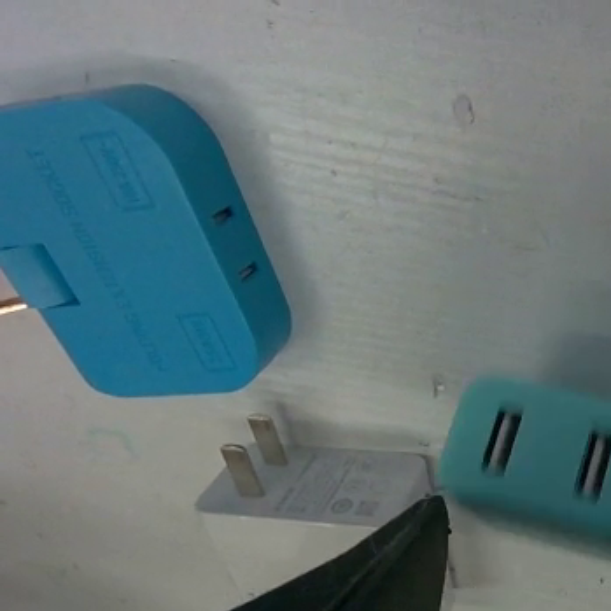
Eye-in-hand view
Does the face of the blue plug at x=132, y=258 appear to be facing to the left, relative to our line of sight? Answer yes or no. yes
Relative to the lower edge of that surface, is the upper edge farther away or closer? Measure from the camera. closer
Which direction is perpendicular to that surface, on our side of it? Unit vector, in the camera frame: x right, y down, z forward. [-0.44, 0.47, -0.76]
